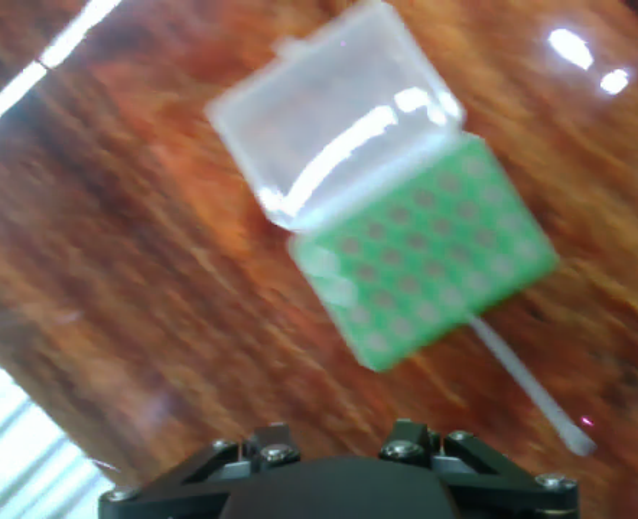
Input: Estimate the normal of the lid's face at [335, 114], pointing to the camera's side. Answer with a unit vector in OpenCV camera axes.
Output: [-0.09, 0.02, -1.00]
